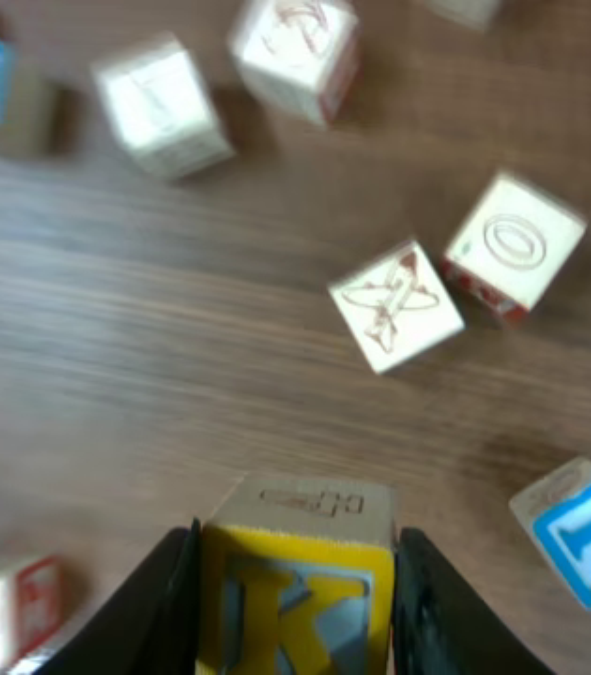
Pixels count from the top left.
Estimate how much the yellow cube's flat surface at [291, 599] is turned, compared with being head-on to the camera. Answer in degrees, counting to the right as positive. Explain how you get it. Normal (right, down, forward): [-0.12, 0.03, -0.99]
Result: -8
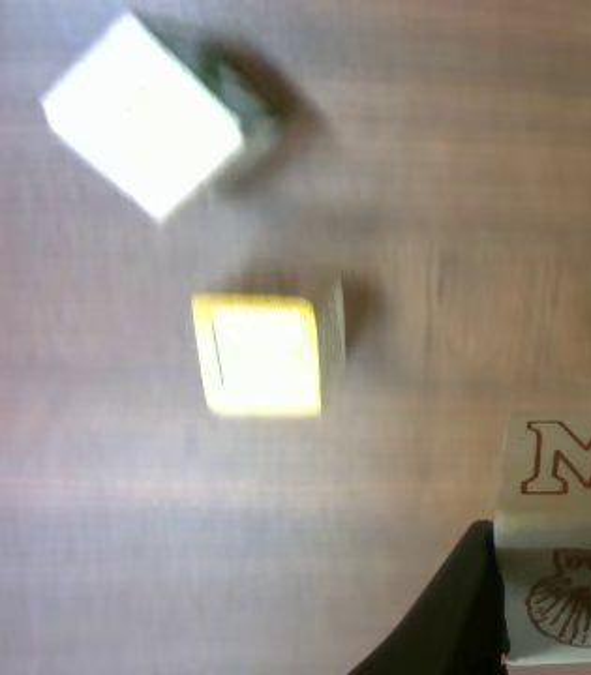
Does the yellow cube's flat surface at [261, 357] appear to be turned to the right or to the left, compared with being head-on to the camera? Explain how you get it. Normal (right, down, forward): [-0.29, 0.39, -0.88]
Result: to the left
